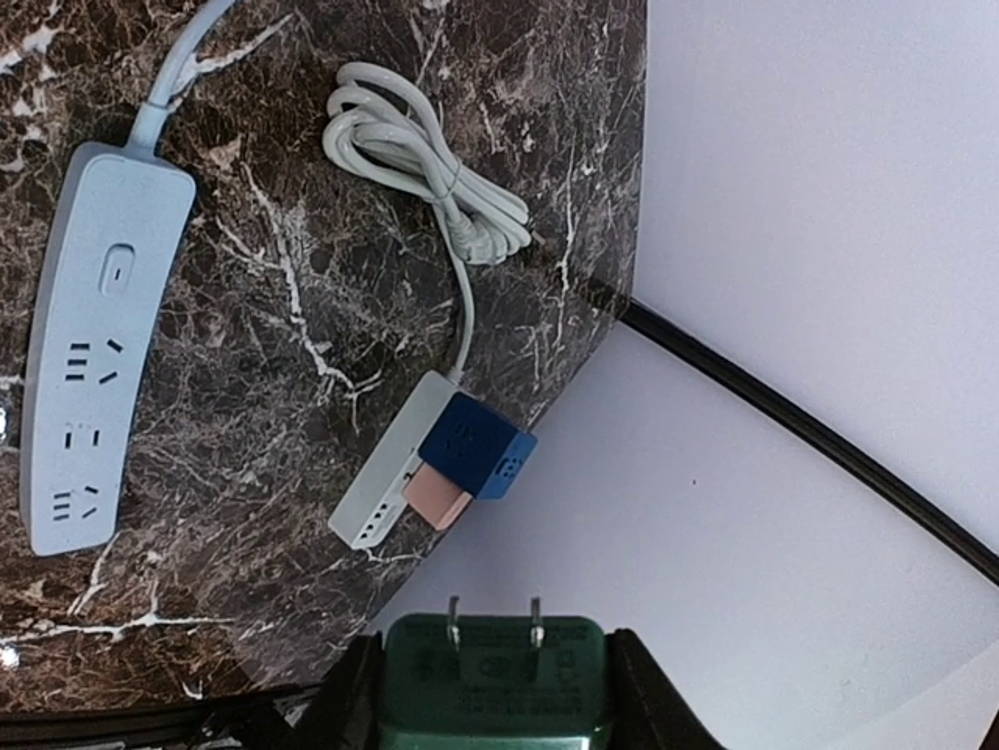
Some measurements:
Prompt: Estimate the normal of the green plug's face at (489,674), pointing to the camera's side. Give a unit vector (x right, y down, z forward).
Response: x=0.00, y=-0.75, z=-0.66

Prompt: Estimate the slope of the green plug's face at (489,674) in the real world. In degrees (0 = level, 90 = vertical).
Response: 81°

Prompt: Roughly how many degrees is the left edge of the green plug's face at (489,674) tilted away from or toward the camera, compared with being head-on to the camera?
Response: 0°

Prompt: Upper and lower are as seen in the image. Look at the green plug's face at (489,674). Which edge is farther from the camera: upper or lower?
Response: the upper edge

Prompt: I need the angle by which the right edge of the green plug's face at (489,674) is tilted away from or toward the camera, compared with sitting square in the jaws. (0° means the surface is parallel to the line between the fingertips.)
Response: 1° away from the camera

